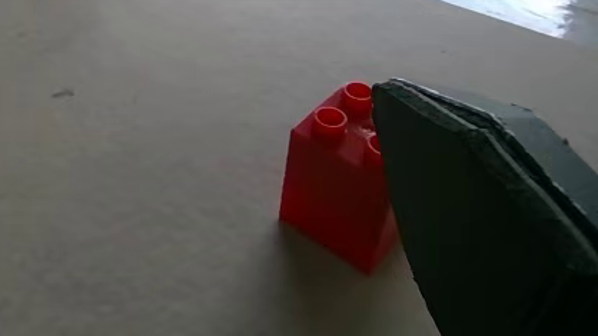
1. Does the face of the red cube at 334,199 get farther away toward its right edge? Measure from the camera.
No
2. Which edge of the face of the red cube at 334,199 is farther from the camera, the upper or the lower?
Lower
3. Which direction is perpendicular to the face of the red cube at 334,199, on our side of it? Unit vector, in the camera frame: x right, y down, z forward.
x=-0.55, y=0.53, z=-0.65
